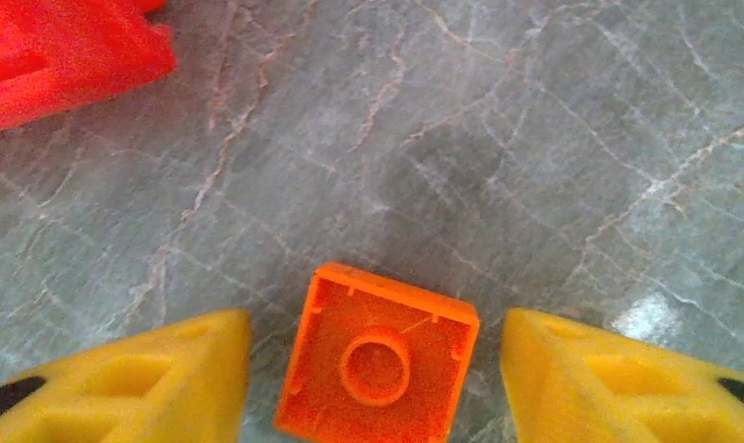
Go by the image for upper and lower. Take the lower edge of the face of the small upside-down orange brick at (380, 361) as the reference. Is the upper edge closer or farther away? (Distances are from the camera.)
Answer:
closer
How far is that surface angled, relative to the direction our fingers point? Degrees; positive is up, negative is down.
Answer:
27
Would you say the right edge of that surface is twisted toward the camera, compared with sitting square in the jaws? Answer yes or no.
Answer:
yes
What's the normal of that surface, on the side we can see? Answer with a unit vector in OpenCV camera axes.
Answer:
(-0.16, 0.12, -0.98)
